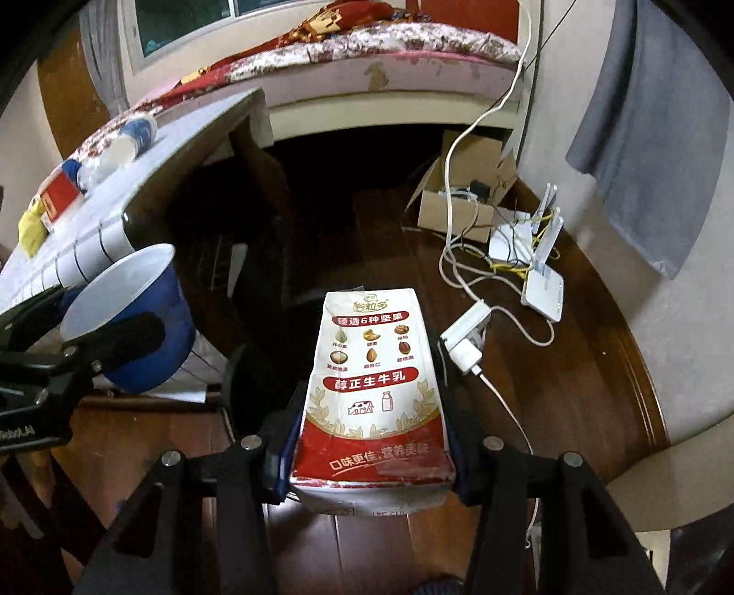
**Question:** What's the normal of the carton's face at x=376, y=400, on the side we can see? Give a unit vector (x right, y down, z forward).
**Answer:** [-0.09, -0.83, -0.55]

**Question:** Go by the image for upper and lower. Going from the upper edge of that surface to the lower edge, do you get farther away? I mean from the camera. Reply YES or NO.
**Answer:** NO

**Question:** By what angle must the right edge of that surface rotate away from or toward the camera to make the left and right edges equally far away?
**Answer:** Turn it 5° away from the camera

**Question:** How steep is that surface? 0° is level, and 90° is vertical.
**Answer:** 19°

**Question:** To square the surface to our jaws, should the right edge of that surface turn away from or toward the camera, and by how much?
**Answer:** Turn it 5° away from the camera

